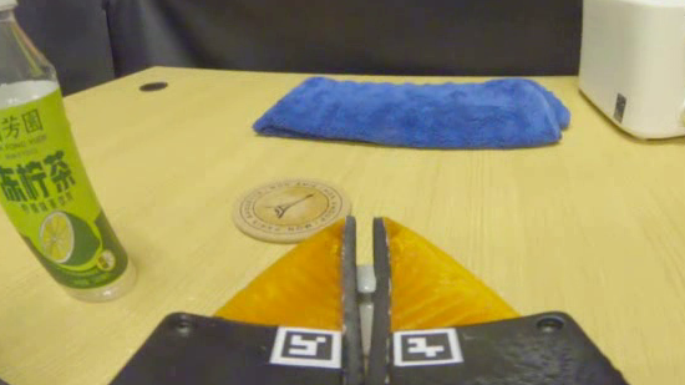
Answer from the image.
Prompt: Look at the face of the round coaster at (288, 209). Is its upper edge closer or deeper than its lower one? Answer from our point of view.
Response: deeper

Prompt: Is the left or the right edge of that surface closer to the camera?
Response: the right edge

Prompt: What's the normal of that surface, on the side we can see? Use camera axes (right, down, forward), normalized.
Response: [-0.08, -0.82, -0.57]

